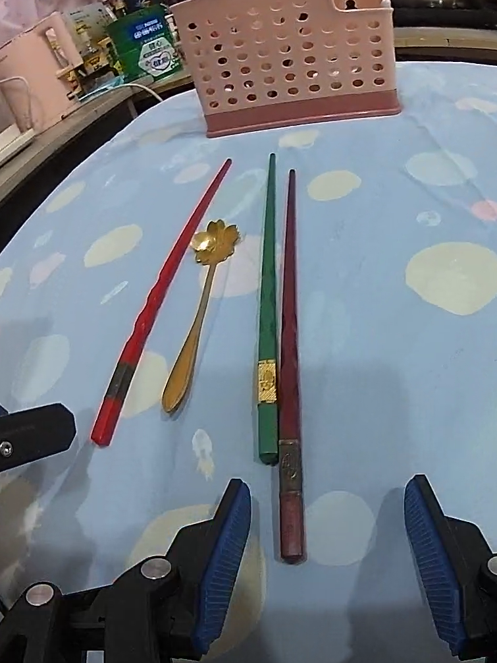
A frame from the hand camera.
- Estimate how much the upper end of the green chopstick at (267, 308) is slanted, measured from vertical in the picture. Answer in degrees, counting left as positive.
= -1
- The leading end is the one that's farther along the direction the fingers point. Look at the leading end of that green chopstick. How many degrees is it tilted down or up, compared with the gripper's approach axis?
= 40° up
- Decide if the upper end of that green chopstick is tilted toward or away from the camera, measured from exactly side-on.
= Away
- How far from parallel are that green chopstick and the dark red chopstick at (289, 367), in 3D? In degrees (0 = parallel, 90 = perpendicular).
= 2°
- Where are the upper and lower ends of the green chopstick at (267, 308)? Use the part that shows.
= (273, 153) and (268, 465)
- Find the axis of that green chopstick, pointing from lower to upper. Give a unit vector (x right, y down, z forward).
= x=0.03, y=-0.72, z=0.69
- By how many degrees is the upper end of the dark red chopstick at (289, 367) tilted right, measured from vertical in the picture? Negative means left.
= 0
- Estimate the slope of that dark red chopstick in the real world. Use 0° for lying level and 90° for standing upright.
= 2°
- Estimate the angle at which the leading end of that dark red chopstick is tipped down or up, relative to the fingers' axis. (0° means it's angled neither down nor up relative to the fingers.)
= 40° up
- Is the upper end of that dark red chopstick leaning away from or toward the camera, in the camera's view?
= Away
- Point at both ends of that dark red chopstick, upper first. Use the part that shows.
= (292, 171) and (292, 564)
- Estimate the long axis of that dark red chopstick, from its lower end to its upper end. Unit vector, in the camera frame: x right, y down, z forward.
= x=0.07, y=-0.73, z=0.68
